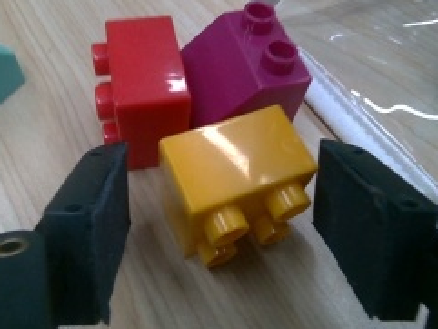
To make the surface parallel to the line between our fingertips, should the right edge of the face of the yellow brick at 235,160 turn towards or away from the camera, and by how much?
Turn it 5 deg towards the camera
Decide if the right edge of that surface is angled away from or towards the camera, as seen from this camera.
Away
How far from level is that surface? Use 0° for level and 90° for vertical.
2 deg
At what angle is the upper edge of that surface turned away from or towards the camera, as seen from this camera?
31 deg away
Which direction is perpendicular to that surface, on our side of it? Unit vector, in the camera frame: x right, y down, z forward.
x=0.15, y=-0.50, z=-0.85
